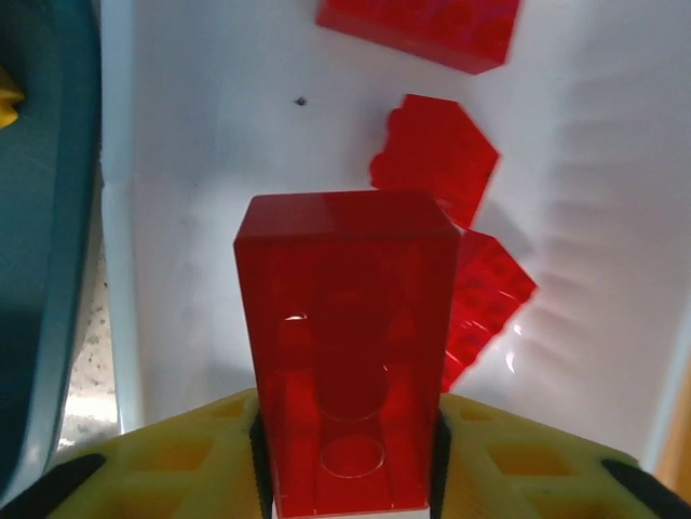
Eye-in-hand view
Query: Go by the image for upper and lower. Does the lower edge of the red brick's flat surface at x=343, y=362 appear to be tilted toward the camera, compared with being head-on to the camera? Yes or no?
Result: No
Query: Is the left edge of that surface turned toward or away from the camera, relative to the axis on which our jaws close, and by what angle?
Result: 5° toward the camera
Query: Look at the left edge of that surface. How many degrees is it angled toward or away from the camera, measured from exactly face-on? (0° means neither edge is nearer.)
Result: 5° toward the camera
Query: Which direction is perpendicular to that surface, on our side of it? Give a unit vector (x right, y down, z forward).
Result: [0.07, 0.39, -0.92]
